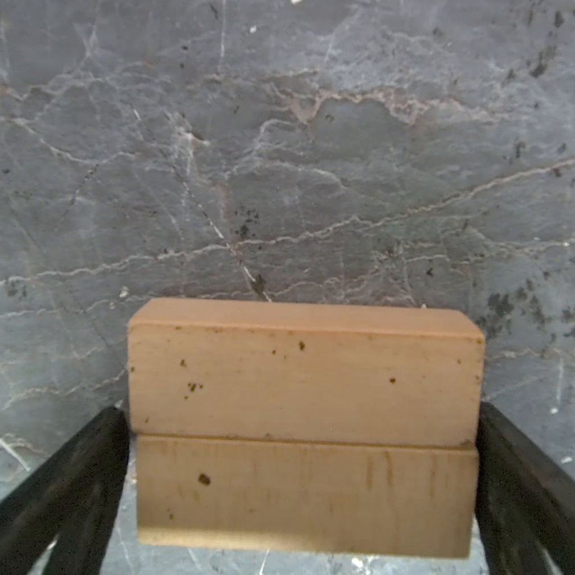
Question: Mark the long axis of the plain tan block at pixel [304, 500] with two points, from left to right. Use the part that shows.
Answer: [125, 496] and [487, 505]

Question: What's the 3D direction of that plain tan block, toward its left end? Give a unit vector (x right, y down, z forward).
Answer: [-1.00, -0.02, 0.03]

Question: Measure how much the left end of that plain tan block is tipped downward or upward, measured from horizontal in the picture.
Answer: up by 1°

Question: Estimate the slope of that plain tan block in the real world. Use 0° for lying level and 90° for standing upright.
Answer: 0°

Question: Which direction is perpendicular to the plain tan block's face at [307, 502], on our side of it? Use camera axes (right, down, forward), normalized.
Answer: [-0.04, 0.29, -0.96]

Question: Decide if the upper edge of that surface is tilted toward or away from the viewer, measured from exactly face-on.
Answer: toward

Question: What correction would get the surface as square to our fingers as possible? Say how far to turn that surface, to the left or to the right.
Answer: turn it right by 2°

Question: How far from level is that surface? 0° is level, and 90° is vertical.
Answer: 0°

